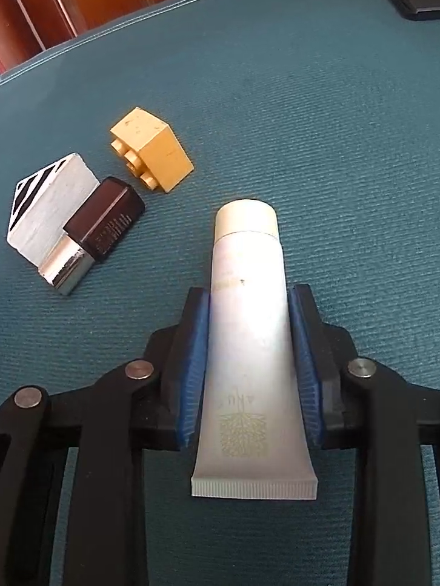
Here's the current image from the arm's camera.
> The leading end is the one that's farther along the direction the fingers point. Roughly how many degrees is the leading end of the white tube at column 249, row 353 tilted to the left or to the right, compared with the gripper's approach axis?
1 degree left.
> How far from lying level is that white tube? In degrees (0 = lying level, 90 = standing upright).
8 degrees.
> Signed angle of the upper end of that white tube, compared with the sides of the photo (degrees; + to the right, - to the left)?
-1
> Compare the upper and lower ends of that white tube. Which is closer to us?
Lower.
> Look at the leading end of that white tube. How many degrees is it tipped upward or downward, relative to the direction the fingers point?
27 degrees up.
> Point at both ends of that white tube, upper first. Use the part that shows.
column 245, row 199 and column 252, row 504
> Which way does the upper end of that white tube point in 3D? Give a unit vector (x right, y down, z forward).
x=0.03, y=-0.82, z=0.57
